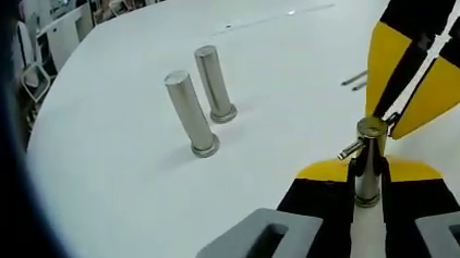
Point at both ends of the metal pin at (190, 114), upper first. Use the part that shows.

(175, 71) and (210, 155)

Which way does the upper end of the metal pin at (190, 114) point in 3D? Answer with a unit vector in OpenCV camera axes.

[-0.27, -0.73, -0.63]

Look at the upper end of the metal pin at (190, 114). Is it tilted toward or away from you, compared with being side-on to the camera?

toward

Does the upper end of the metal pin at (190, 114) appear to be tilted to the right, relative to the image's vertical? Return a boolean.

false

